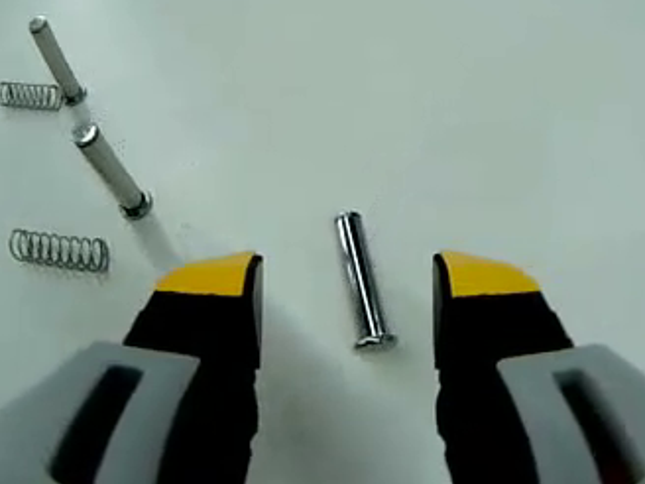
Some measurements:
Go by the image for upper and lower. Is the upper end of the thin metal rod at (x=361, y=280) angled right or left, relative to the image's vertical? left
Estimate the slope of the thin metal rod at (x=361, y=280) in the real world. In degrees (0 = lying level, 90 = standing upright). 3 deg
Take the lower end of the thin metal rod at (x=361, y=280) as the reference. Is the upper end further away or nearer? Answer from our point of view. further away
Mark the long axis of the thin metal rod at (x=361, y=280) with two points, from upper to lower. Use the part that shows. (x=345, y=212) and (x=377, y=347)
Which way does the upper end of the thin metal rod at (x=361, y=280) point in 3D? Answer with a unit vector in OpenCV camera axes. (-0.15, -0.90, 0.41)
